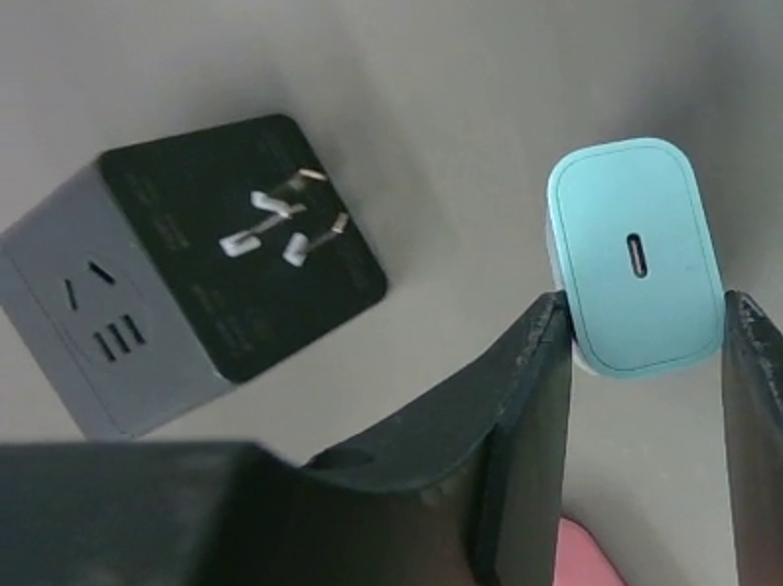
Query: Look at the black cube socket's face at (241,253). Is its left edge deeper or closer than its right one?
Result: closer
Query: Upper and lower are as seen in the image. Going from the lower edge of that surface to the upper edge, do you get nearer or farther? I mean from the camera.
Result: farther
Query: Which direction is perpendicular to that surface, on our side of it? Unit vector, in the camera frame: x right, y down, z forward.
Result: [0.62, -0.30, -0.73]
